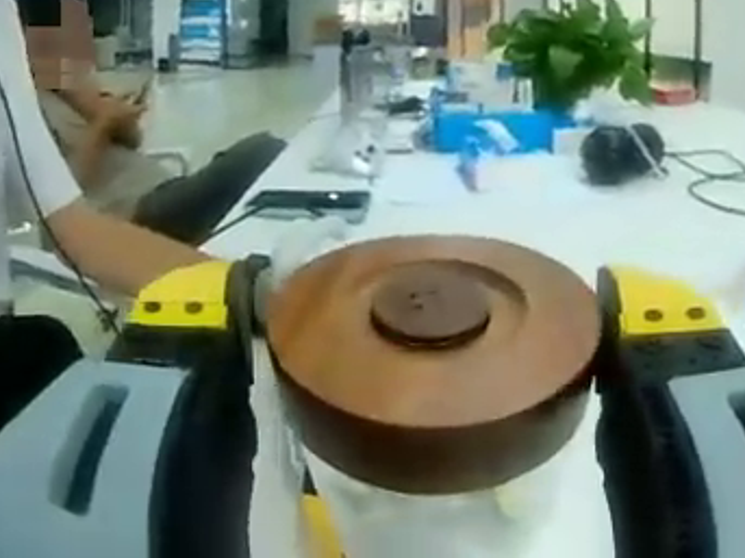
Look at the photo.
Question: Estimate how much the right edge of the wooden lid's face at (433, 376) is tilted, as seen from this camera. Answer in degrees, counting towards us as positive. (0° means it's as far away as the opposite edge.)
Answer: 0

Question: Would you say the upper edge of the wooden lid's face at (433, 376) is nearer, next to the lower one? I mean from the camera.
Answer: No

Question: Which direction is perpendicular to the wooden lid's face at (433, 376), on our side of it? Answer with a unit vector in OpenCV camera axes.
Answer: [-0.06, -0.76, -0.65]

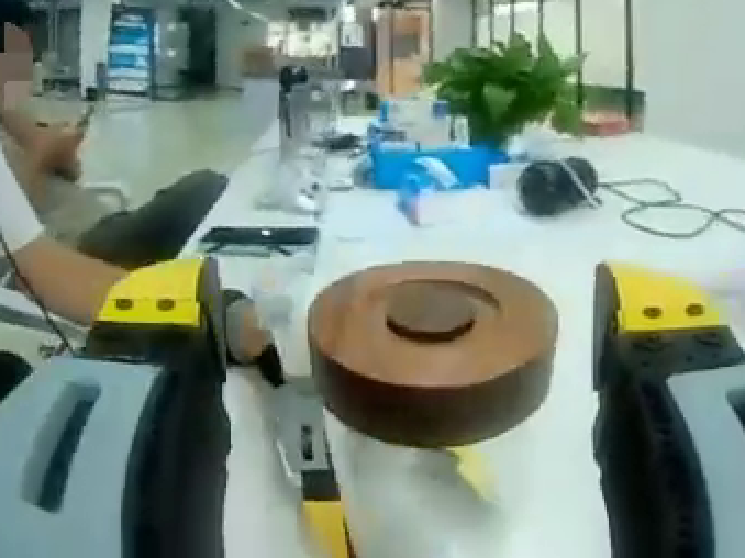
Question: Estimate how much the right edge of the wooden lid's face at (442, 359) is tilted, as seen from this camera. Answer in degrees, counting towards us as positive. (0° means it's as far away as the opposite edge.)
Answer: 0

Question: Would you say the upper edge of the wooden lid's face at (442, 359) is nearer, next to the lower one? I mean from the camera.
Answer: No

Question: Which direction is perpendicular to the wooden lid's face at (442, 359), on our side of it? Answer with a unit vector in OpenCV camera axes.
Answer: [-0.04, -0.86, -0.51]

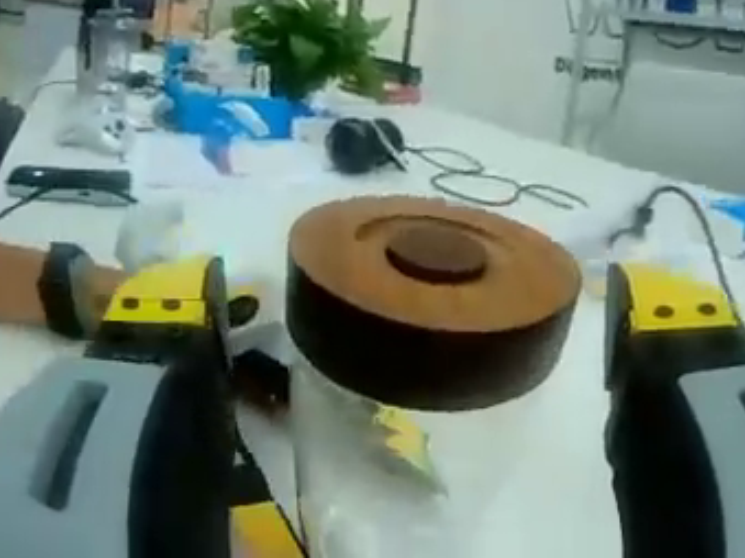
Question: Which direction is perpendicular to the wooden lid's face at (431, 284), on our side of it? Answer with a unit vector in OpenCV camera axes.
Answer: [0.11, -0.82, -0.56]

